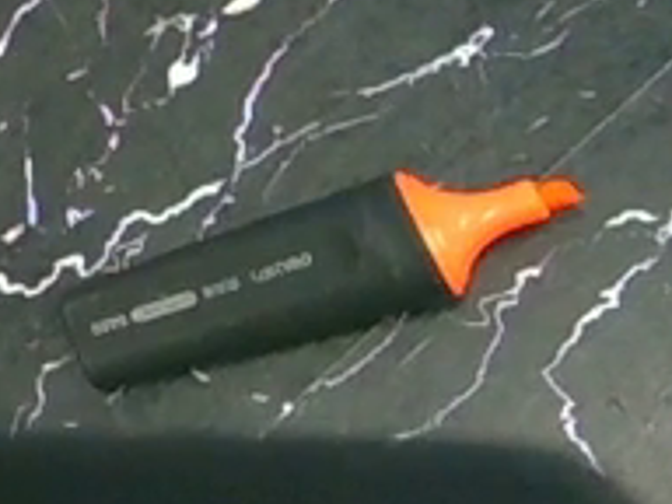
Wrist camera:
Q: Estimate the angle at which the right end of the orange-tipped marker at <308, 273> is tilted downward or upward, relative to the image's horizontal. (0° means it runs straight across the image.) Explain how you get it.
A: Ends: right <579, 188>; left <73, 348>
Result: 17 deg up.
